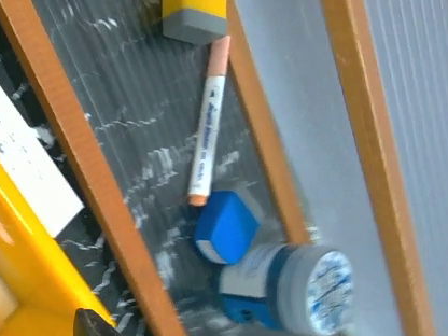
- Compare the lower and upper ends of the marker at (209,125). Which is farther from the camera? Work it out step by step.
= Ends: upper (221,36); lower (197,206)
Axis, lower to upper (right, down, forward): (0.10, -0.97, 0.22)
Result: Upper.
